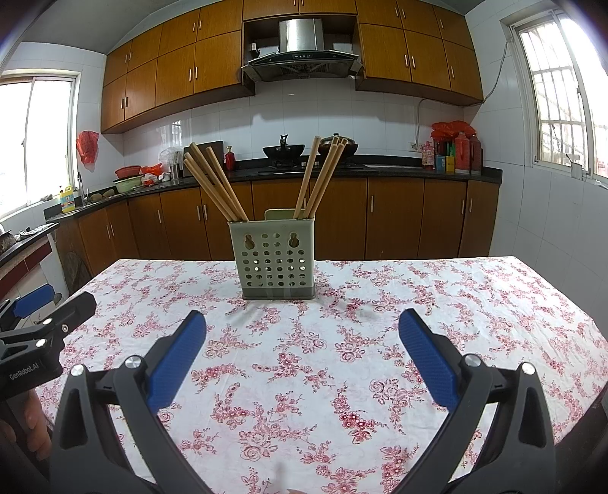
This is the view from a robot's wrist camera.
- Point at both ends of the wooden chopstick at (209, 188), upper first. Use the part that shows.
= (184, 154) and (235, 222)
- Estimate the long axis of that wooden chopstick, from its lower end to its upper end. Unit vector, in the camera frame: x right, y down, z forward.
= x=-0.39, y=-0.64, z=-0.66
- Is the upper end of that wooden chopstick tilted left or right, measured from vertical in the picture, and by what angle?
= 37° left
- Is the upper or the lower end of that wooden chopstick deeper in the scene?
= Lower
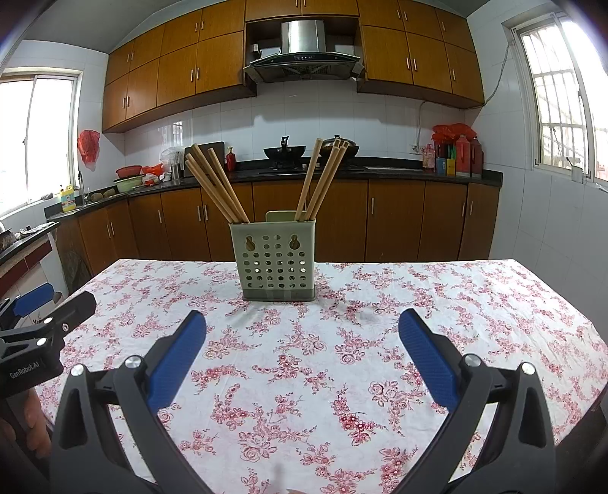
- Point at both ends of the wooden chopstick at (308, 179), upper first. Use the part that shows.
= (320, 138) and (296, 221)
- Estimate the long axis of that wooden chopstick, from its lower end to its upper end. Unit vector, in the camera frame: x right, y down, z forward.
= x=0.23, y=-0.69, z=-0.69
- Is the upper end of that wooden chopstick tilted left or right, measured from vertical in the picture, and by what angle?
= 16° right
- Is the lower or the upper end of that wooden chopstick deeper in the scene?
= Lower
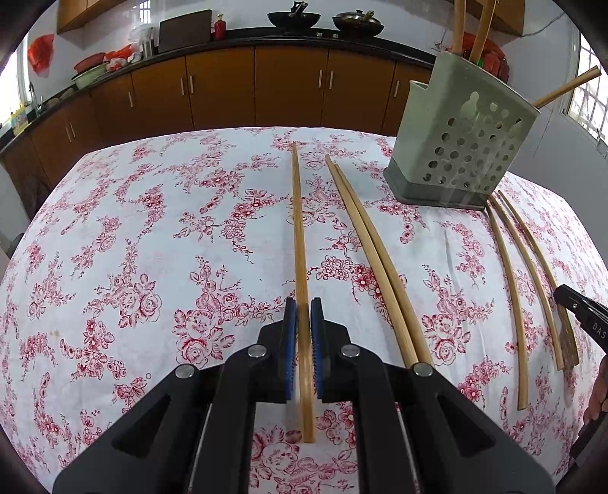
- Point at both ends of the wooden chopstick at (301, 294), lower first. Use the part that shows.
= (309, 442) and (295, 143)
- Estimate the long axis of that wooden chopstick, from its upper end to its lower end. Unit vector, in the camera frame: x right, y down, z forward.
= x=0.05, y=0.78, z=-0.62
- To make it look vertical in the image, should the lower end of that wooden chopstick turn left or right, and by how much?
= Turn it 3° left
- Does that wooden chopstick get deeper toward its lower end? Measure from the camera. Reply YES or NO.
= NO
